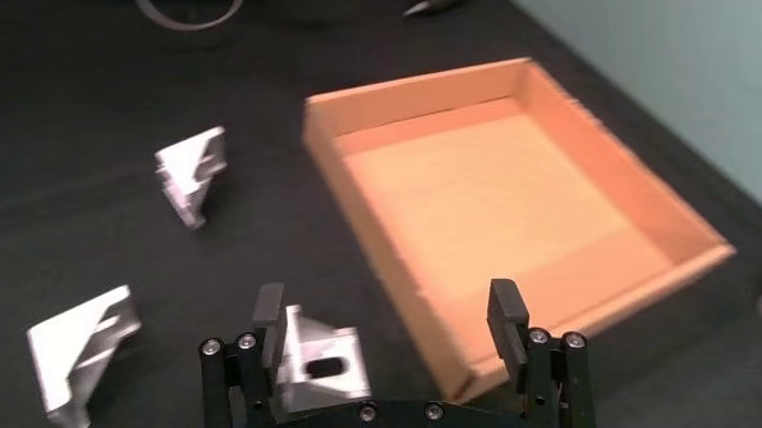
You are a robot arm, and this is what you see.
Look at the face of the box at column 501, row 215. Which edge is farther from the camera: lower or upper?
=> Upper.
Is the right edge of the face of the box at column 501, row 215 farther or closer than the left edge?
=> Farther.
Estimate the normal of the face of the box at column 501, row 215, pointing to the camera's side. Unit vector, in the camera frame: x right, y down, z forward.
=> [0.21, -0.59, -0.78]
